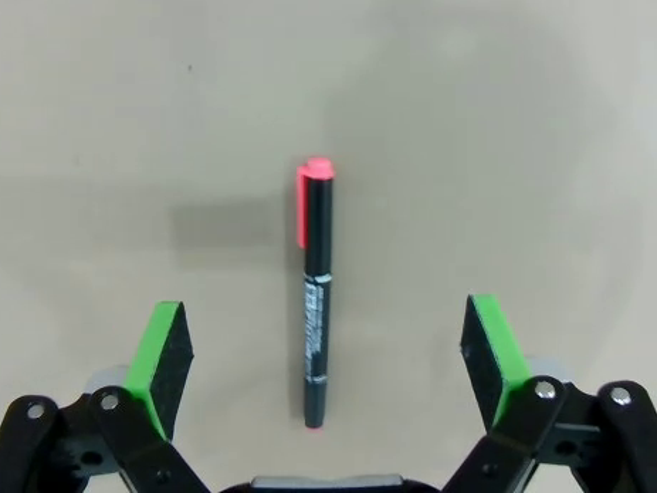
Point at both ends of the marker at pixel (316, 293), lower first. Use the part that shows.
(316, 428) and (315, 158)
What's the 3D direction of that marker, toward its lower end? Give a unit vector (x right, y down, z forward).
x=-0.01, y=0.91, z=0.41
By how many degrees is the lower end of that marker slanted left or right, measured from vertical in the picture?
0°
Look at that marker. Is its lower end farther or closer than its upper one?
Farther
